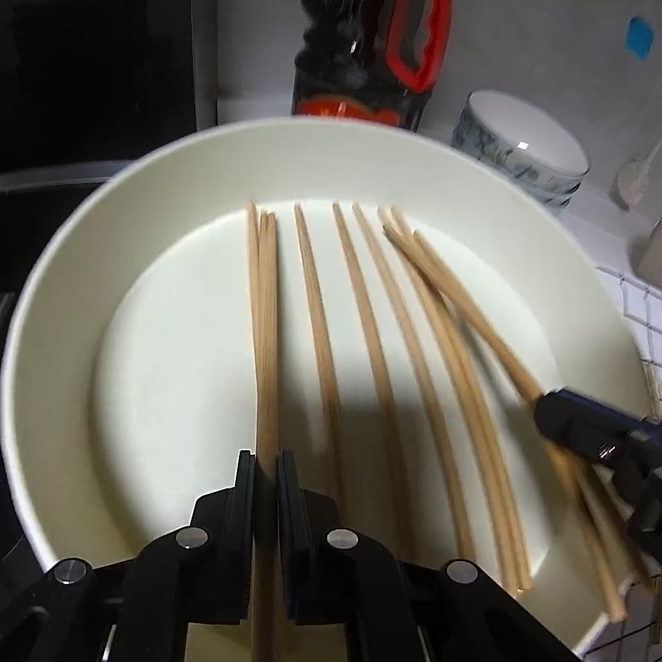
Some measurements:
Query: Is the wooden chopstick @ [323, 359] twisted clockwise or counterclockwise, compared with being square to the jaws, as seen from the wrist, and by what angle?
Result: Counterclockwise by 4 deg
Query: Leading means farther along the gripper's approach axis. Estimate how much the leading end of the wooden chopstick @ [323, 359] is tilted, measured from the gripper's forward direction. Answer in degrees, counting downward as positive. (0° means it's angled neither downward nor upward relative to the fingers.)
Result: -47
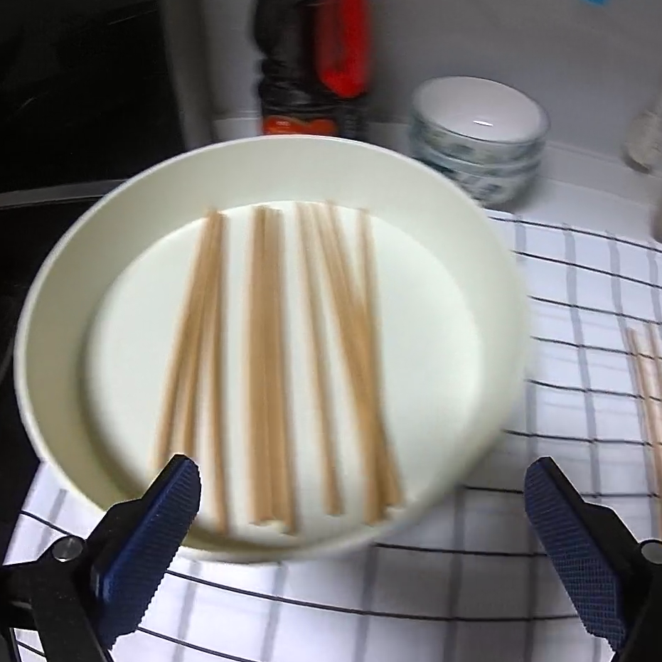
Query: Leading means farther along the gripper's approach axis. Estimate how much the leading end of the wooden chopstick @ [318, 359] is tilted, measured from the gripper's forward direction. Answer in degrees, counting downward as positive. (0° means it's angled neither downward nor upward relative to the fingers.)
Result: -41
